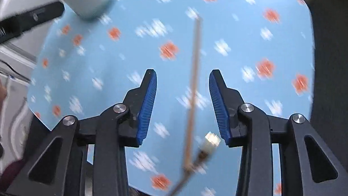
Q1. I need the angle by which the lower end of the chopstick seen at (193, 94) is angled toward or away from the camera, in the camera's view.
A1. toward by 7 degrees

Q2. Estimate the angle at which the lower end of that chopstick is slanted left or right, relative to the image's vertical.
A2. left by 5 degrees

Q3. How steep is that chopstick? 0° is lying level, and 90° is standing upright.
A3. 0 degrees

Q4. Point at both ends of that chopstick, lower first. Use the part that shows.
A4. (185, 171) and (198, 16)

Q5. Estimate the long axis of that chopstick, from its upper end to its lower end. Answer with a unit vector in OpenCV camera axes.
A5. (-0.11, 0.99, -0.08)

